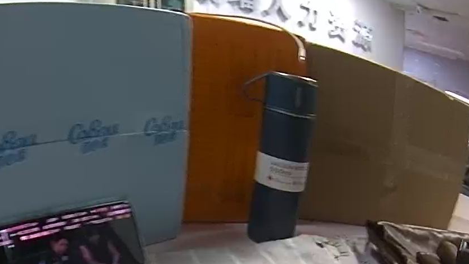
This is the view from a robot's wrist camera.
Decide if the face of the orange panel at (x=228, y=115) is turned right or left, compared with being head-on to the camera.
Right.
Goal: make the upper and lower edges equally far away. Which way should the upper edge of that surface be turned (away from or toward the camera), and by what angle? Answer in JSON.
{"turn": "away", "degrees": 7}
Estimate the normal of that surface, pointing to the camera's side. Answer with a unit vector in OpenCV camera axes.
(0.40, 0.15, -0.91)
